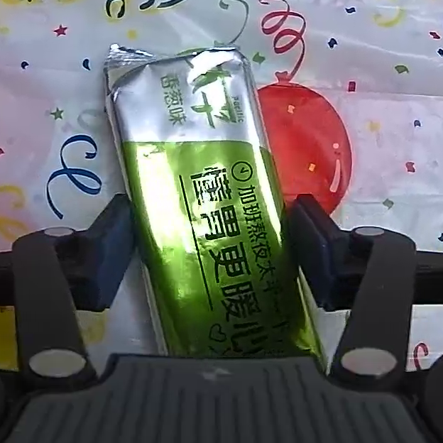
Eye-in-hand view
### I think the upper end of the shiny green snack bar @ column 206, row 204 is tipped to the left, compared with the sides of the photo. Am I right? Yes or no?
yes

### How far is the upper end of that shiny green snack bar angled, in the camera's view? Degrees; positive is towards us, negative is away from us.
-4

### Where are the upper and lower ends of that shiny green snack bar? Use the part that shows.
column 176, row 37 and column 238, row 370

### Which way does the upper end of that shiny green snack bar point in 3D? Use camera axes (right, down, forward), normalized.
x=-0.18, y=-0.98, z=0.02

